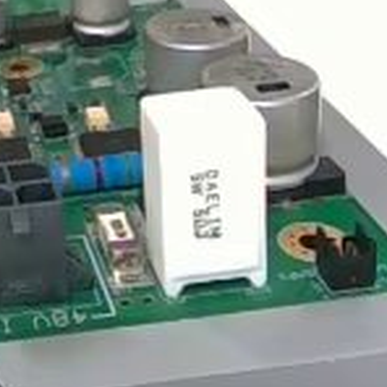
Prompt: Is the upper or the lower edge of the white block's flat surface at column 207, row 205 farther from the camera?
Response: Lower.

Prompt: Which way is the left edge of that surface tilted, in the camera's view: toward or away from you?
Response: Toward.

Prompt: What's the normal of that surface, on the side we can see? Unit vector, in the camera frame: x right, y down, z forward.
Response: x=0.22, y=0.43, z=-0.88

